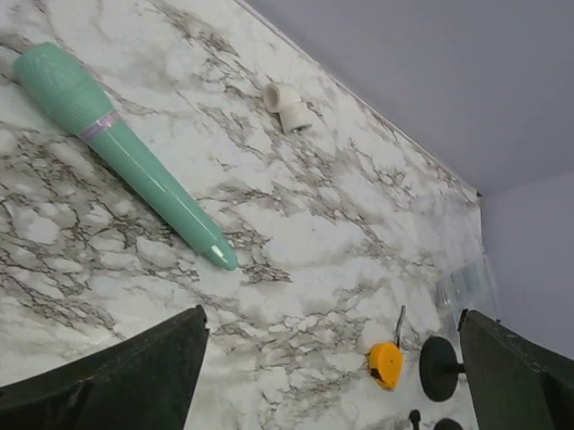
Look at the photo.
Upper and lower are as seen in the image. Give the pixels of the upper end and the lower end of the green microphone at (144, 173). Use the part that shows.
(26, 51) and (234, 267)
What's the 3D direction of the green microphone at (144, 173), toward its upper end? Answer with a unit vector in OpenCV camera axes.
[-0.57, -0.73, -0.37]
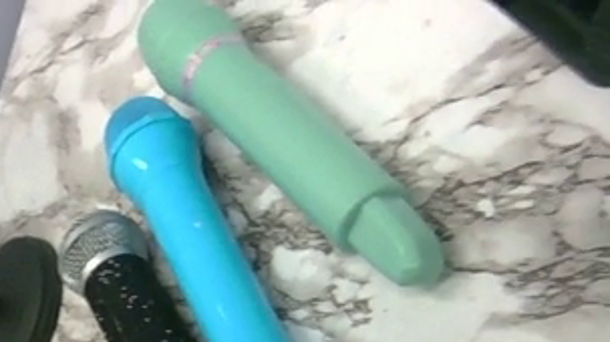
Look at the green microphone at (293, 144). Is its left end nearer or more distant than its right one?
More distant
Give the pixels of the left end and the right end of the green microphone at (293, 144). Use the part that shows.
(148, 8) and (435, 280)
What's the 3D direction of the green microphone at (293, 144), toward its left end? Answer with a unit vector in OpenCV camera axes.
[-0.53, -0.52, 0.67]
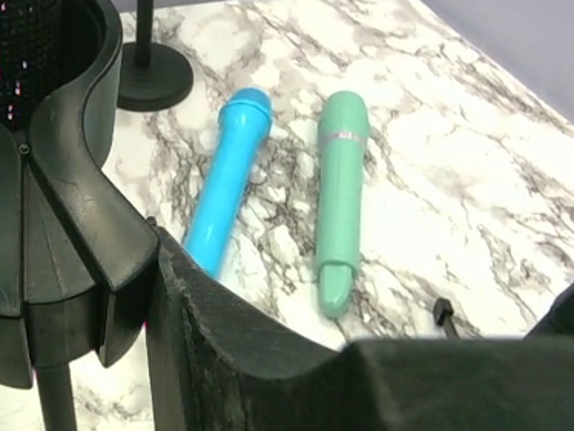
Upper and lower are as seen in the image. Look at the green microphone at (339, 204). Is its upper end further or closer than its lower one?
Further
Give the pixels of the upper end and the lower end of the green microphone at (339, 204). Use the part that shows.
(345, 91) and (332, 318)
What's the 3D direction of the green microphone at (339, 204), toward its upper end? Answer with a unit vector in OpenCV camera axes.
[0.11, -0.77, 0.63]
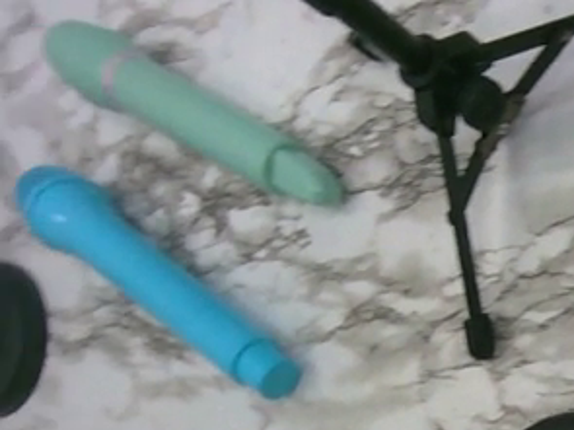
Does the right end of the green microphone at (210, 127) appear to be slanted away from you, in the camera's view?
No
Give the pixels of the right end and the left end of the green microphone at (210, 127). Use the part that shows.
(342, 199) and (45, 35)
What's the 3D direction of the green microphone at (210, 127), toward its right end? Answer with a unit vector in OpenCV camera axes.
[0.62, 0.34, -0.71]
